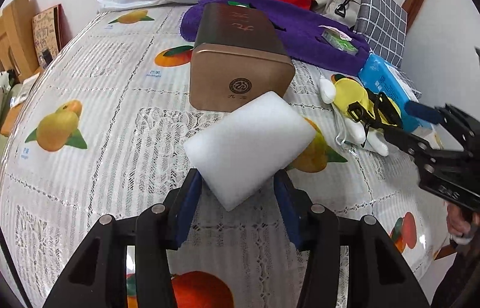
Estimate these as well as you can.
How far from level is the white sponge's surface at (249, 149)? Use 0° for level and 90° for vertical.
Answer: 11 deg
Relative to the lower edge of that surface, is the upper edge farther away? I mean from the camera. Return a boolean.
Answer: true
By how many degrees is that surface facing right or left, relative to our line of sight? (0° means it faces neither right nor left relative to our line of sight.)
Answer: right by 7 deg
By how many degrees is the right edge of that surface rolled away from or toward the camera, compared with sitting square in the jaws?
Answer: away by 2 deg
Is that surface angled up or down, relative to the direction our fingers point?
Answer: up
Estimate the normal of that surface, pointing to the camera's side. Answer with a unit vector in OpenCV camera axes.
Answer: (0.07, -0.34, -0.94)
